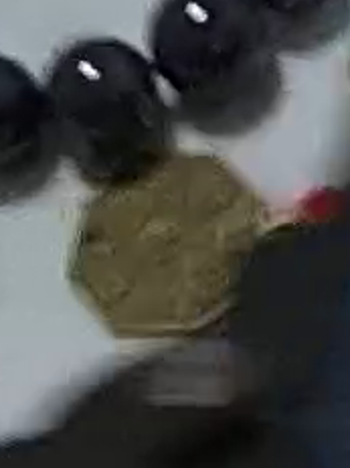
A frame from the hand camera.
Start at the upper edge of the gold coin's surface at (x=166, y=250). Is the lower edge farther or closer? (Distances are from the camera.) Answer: closer
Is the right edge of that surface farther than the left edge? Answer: no
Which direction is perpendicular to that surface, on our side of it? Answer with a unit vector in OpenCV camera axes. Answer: (-0.31, -0.37, -0.88)
